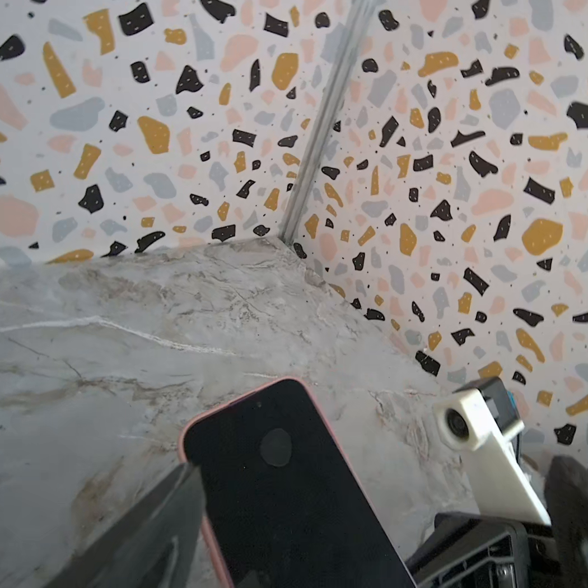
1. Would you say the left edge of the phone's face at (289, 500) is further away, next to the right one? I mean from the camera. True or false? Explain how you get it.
Normal (right, down, forward): x=0.21, y=-0.50, z=-0.84
Result: False
